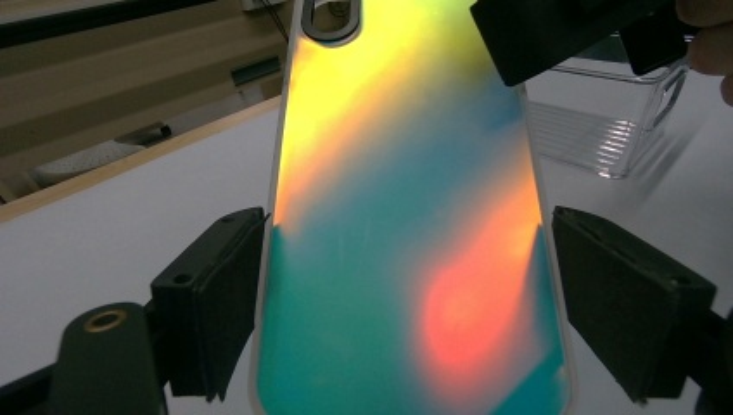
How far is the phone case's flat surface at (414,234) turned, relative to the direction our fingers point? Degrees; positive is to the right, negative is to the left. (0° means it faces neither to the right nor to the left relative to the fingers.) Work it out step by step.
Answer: Normal (right, down, forward): x=-0.04, y=-0.34, z=-0.94
Fingers: x=0.00, y=-0.30, z=0.95
Result: -3
